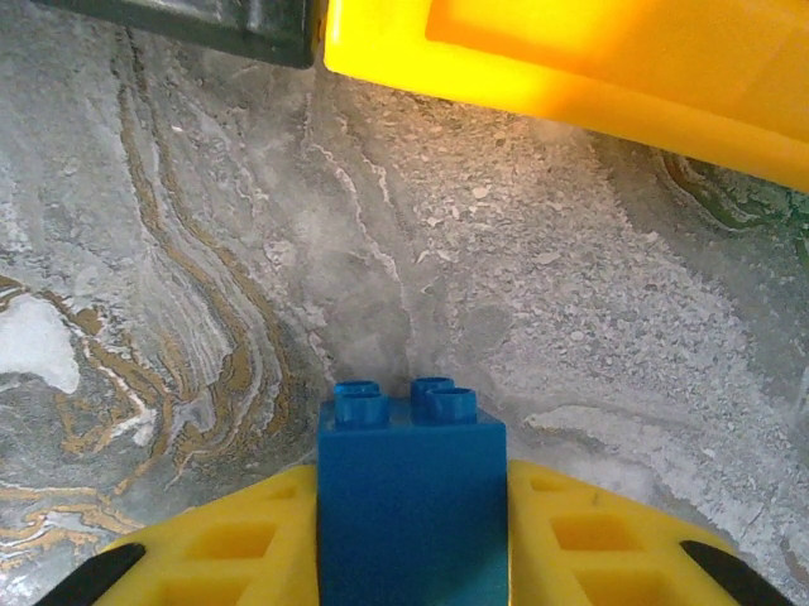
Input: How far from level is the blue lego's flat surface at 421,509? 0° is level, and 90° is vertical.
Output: 4 deg
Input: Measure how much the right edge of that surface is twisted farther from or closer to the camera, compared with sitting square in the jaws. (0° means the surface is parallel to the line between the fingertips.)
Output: farther by 7 deg
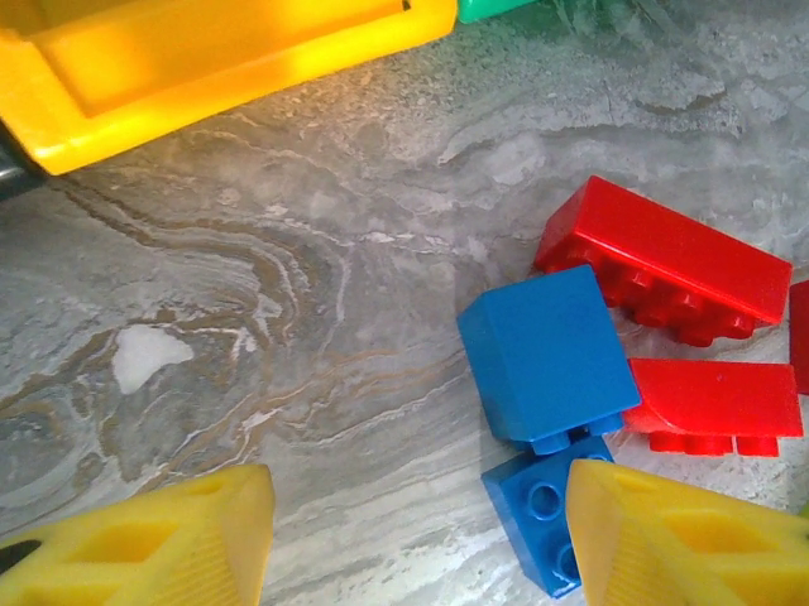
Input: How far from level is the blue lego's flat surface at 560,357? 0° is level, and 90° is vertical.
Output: 2 deg
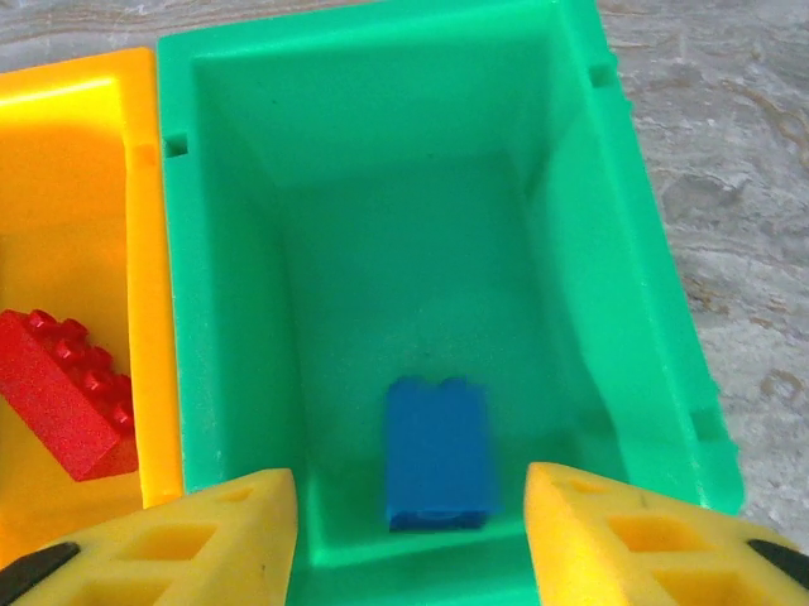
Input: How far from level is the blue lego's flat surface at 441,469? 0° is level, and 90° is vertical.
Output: 19 deg
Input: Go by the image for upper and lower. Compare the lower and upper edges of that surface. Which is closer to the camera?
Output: lower
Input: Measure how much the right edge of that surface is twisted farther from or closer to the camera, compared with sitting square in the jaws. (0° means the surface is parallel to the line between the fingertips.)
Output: farther by 5 deg
